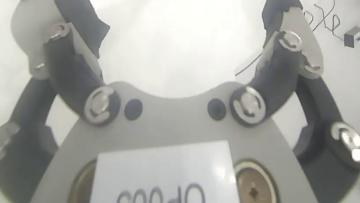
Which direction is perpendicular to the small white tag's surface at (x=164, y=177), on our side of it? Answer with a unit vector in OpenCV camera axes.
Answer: [0.00, -0.35, -0.94]
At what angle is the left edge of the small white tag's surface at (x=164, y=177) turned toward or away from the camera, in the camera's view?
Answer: 3° away
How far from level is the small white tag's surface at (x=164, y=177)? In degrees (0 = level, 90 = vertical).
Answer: 59°
